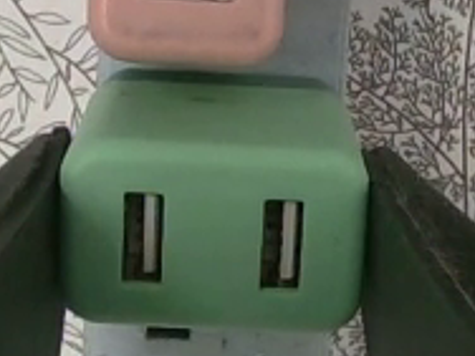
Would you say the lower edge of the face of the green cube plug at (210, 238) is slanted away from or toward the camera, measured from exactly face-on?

away from the camera

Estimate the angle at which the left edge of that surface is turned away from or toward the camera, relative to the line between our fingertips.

toward the camera by 2°

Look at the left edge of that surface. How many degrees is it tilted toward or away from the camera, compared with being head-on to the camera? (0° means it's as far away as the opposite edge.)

toward the camera by 1°

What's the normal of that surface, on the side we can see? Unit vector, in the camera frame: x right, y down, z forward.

[0.04, 0.23, -0.97]

